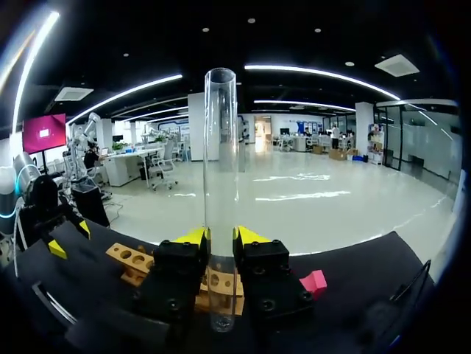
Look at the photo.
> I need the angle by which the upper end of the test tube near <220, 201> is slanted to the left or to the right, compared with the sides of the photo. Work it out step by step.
Ends: upper <221, 68>; lower <222, 331>
Result: 0 degrees
